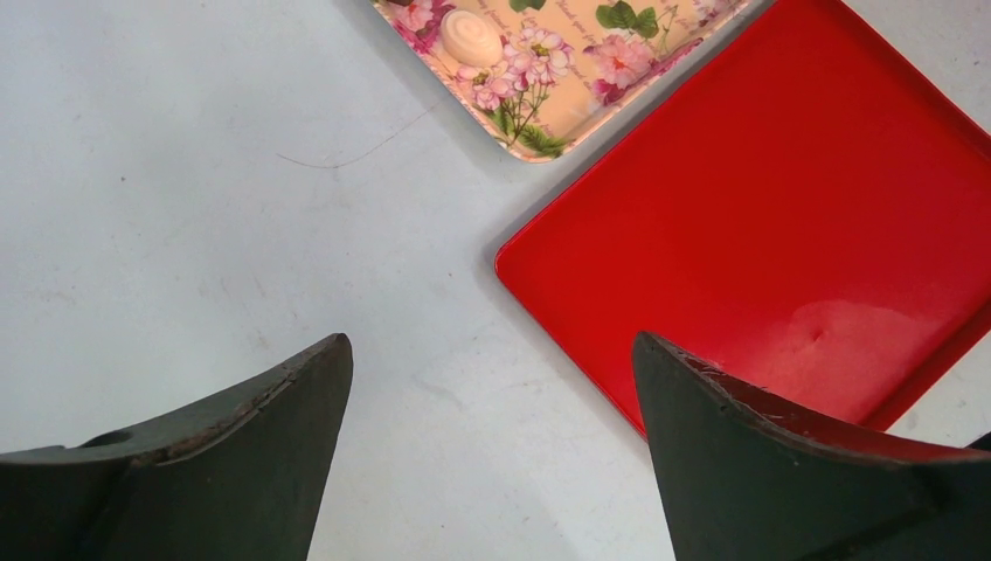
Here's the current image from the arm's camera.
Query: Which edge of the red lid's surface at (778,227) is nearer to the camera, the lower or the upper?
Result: the lower edge
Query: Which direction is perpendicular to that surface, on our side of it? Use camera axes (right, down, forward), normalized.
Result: [-0.03, -0.12, -0.99]
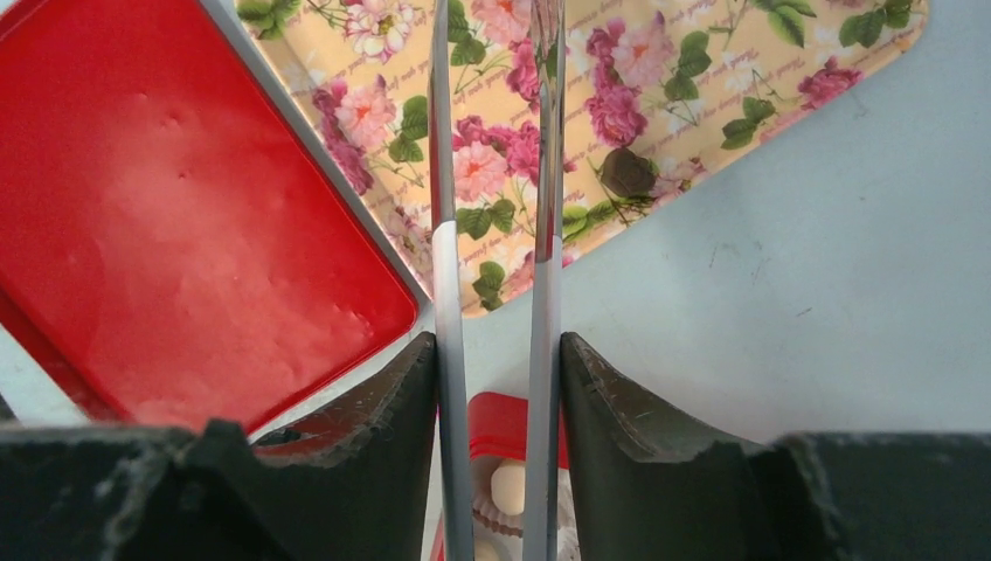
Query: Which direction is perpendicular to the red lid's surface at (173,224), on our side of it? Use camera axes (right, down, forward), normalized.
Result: [0.00, 0.21, -0.98]
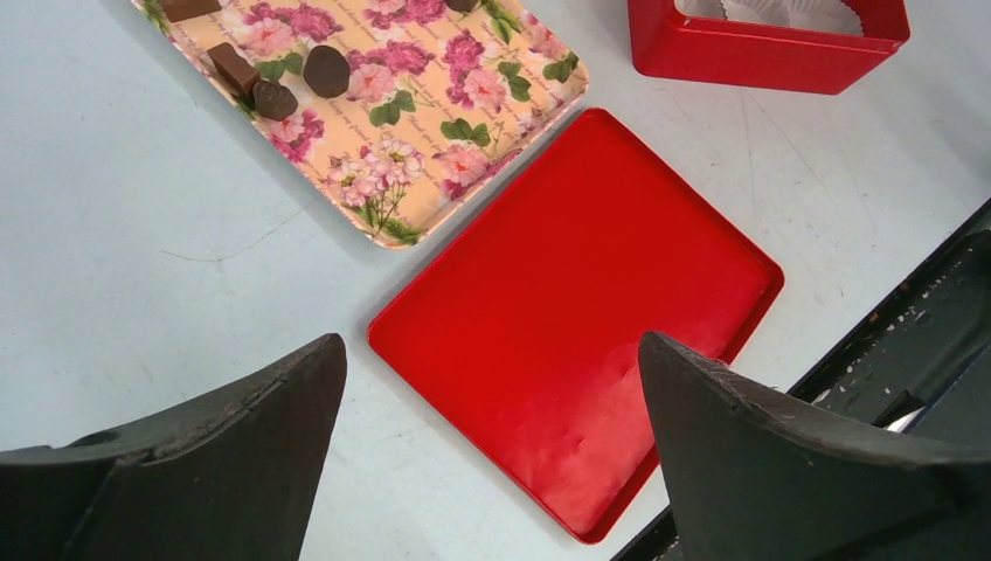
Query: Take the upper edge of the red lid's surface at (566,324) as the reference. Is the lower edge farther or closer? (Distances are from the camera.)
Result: closer
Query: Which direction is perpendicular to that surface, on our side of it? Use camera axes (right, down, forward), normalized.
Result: [0.16, -0.23, -0.96]
